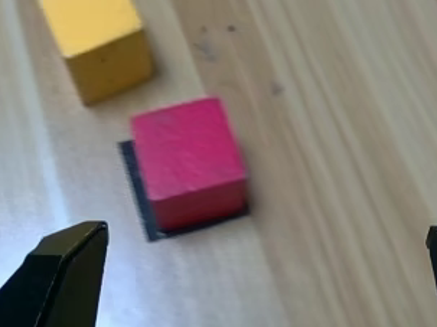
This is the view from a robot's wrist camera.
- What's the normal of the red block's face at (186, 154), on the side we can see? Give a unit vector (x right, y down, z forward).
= [0.01, -0.42, -0.91]
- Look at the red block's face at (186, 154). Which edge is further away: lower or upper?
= upper
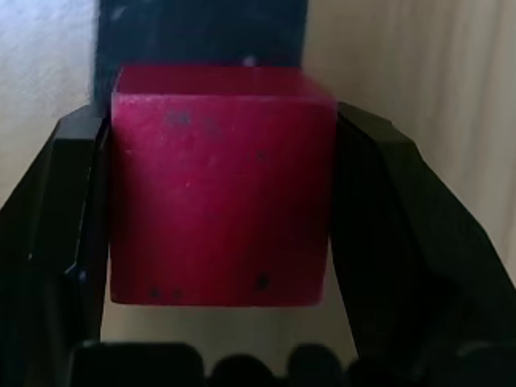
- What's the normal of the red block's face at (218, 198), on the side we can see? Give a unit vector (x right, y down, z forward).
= [0.17, 0.33, -0.93]
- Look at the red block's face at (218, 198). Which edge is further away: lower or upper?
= lower
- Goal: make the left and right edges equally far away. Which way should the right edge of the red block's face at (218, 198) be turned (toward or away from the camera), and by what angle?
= turn it 7 degrees toward the camera
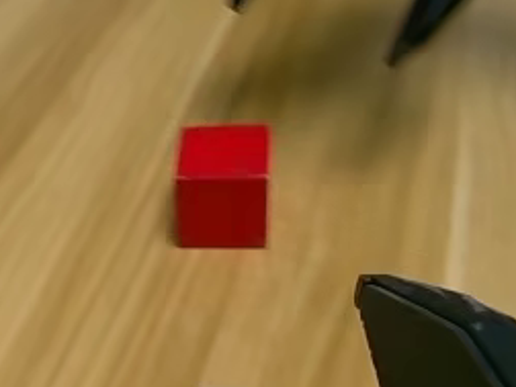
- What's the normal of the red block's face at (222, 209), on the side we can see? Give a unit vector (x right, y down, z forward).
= [0.02, 0.58, -0.81]
